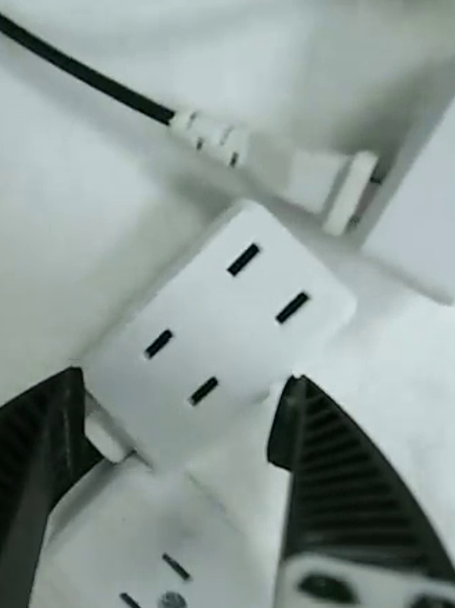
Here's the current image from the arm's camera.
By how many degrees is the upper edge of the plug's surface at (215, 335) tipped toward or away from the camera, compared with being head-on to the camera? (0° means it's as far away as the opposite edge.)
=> Toward the camera by 9 degrees.
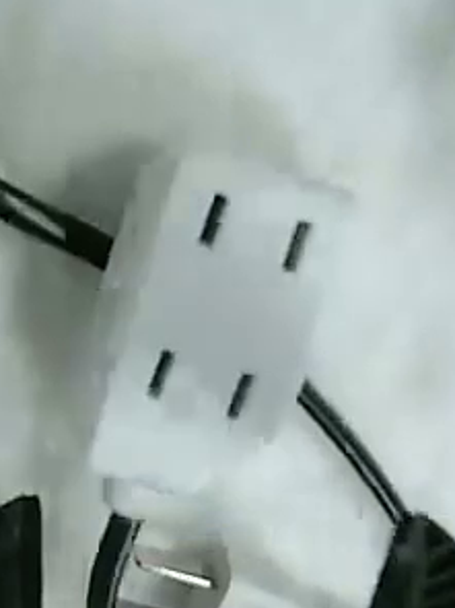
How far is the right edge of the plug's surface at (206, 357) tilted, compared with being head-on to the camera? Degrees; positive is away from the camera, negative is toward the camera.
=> 7
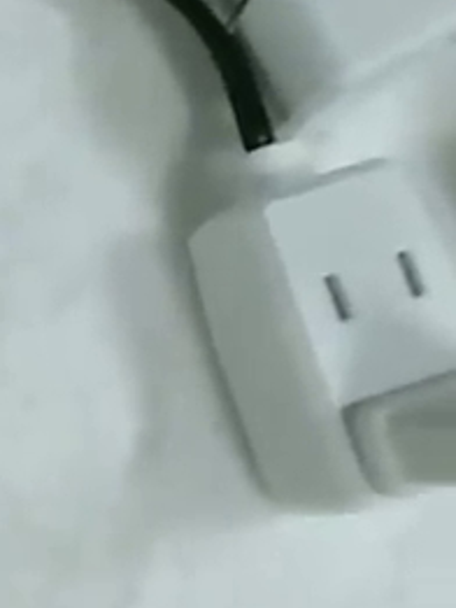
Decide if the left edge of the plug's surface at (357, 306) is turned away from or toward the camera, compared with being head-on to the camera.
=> Toward the camera.
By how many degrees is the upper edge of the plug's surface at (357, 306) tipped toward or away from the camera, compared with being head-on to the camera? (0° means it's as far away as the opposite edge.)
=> Away from the camera by 9 degrees.
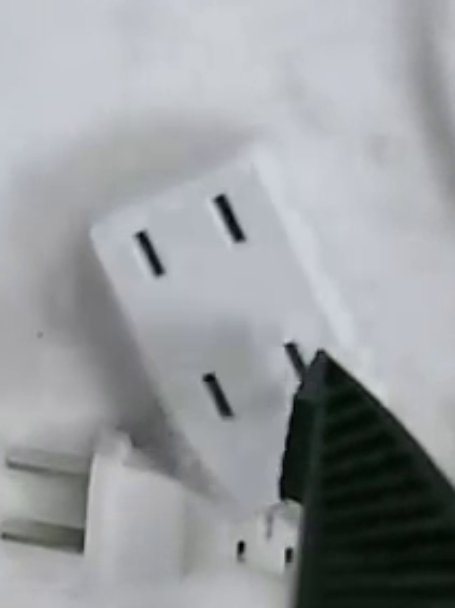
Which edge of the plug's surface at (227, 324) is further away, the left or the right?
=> The right edge.
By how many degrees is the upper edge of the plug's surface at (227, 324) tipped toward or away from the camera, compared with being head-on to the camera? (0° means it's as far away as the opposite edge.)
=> Toward the camera by 25 degrees.
